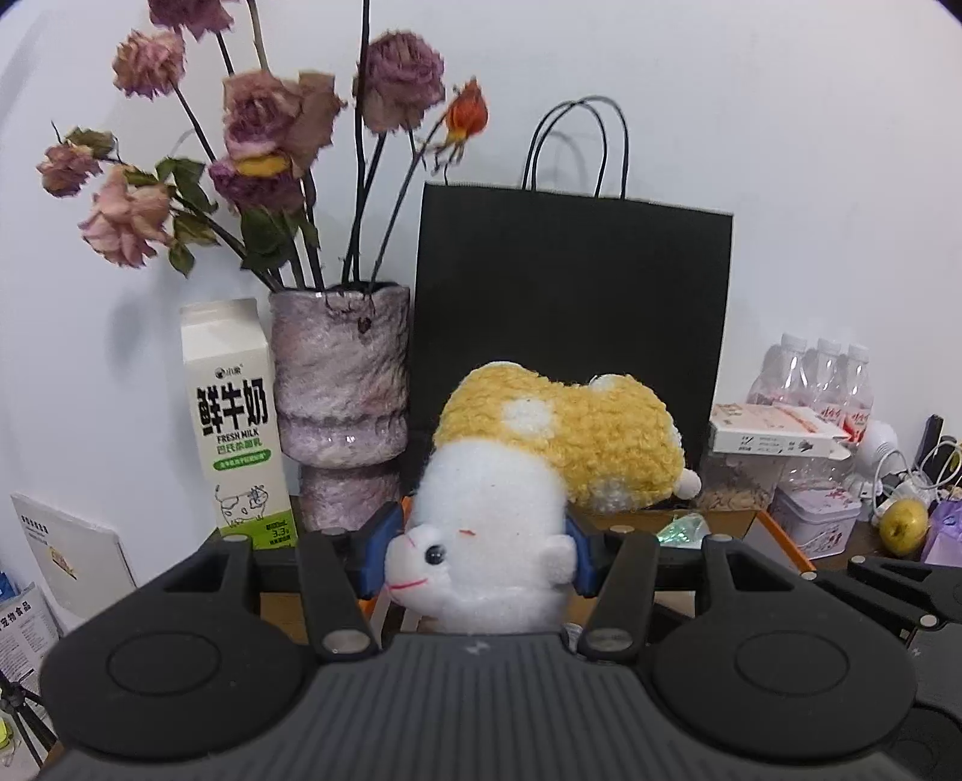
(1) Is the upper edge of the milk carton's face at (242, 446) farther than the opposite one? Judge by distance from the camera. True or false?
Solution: false
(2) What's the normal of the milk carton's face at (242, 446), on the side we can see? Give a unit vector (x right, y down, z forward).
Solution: x=0.60, y=0.24, z=-0.76
